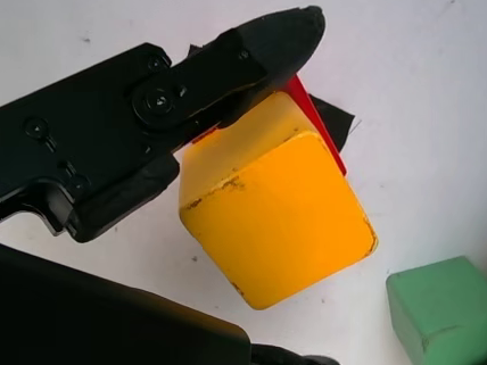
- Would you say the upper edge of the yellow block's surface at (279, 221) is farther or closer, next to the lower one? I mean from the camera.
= Closer
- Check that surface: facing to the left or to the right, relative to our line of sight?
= Right
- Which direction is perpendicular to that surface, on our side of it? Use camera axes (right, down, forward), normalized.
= (0.10, 0.40, -0.91)
